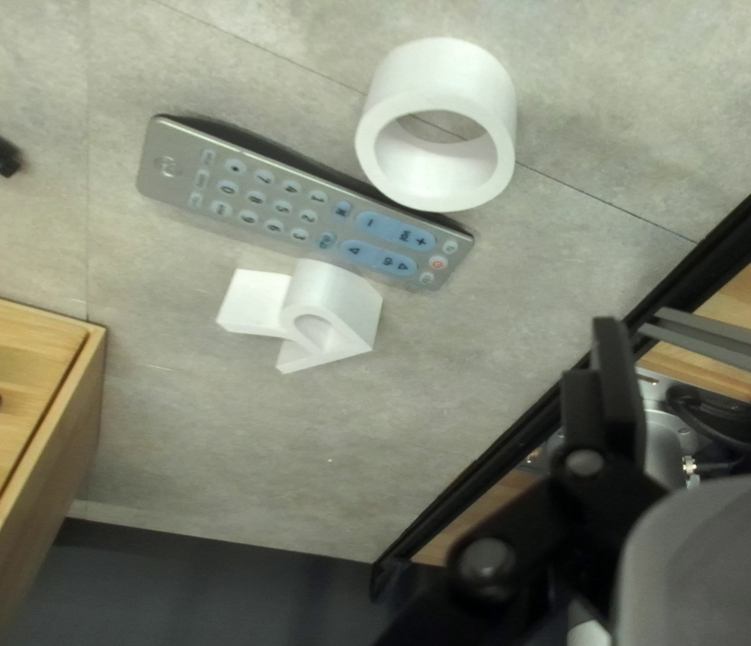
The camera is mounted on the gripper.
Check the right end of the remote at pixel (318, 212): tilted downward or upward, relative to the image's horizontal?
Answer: down
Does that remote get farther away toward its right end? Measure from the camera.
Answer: yep
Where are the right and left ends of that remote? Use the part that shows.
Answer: (462, 272) and (143, 138)
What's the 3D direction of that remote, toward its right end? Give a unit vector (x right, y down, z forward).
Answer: (0.90, 0.32, 0.28)
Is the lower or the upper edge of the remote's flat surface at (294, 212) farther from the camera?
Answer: lower
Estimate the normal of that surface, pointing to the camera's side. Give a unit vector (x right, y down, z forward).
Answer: (-0.07, 0.78, -0.63)
